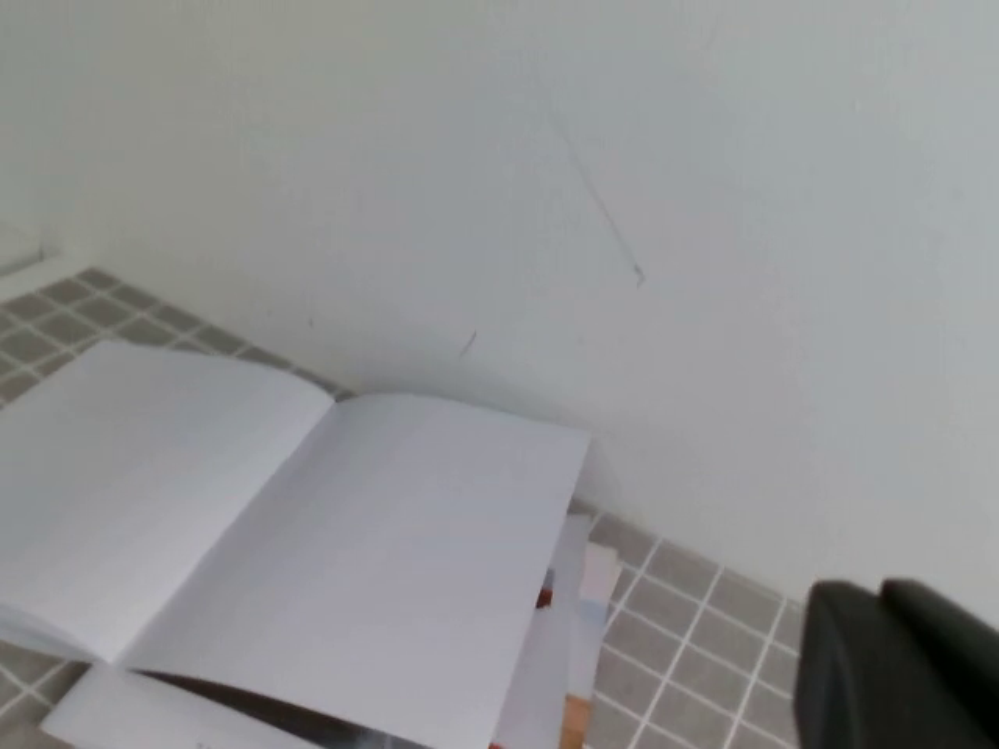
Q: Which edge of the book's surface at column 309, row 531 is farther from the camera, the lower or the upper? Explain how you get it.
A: Normal (right, down, forward): x=0.03, y=-0.81, z=-0.58
Result: Upper.
